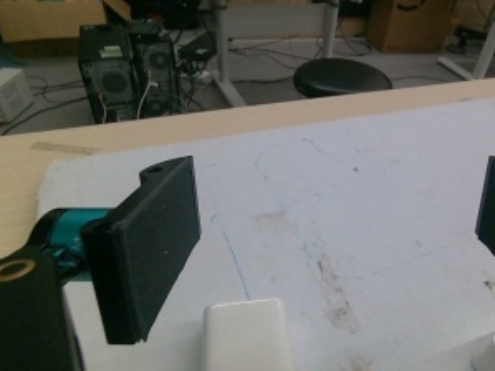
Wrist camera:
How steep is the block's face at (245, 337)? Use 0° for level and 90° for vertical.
3 degrees
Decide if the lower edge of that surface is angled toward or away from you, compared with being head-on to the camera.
toward
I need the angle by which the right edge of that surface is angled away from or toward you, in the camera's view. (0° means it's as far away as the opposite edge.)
toward by 4 degrees
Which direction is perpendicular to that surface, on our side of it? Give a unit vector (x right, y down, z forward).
[-0.05, -0.76, -0.65]
